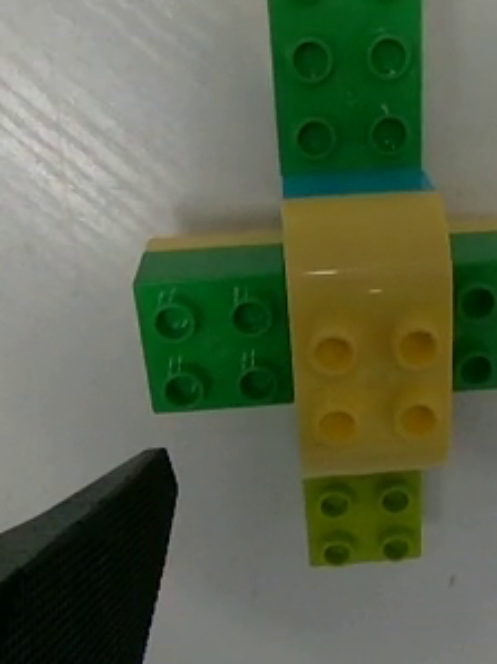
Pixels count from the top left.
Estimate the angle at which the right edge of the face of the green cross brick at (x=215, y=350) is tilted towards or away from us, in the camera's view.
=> towards by 4°
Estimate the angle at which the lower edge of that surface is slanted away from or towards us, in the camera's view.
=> away by 24°
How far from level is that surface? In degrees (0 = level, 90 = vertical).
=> 2°
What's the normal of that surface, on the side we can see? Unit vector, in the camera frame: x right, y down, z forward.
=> x=-0.03, y=0.38, z=-0.92
